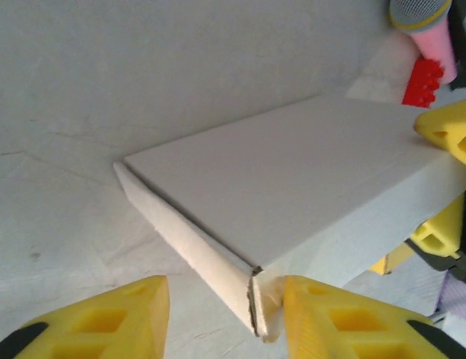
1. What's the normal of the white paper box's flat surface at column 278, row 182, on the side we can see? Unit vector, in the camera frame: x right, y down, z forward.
x=-0.08, y=-0.88, z=-0.48
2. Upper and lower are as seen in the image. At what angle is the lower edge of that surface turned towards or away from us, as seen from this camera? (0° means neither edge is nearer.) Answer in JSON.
{"direction": "towards", "degrees": 61}
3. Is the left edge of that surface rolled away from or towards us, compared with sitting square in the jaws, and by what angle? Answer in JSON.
{"direction": "away", "degrees": 5}
